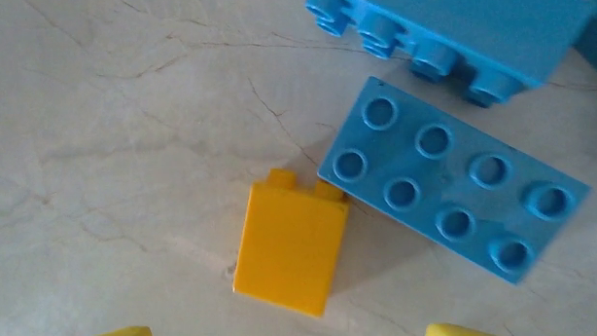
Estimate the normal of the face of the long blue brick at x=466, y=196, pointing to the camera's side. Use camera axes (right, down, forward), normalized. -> x=-0.18, y=0.05, z=-0.98
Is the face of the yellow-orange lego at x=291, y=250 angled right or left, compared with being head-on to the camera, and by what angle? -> Left by 13 degrees
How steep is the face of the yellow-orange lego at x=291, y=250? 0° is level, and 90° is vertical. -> 2 degrees
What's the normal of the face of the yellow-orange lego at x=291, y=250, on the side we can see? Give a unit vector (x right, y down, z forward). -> x=-0.20, y=0.05, z=-0.98
